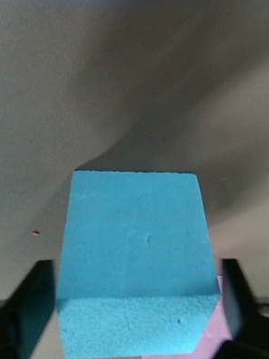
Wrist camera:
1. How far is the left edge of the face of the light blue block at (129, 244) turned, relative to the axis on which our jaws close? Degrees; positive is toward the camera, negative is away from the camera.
7
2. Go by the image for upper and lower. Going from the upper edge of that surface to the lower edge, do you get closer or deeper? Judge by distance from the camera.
closer
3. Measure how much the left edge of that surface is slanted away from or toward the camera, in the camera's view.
toward the camera by 4°
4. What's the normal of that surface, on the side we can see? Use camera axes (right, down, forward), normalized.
[0.07, -0.71, -0.70]
